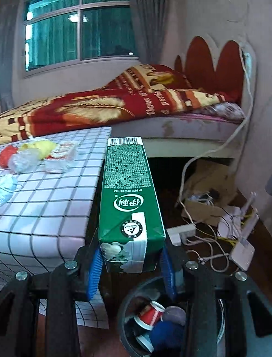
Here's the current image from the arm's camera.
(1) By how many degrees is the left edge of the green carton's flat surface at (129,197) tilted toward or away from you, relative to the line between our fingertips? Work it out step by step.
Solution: Normal (right, down, forward): (0.02, -0.78, -0.62)
Line between the fingertips: (1.00, 0.00, 0.04)
Result: 1 degree away.
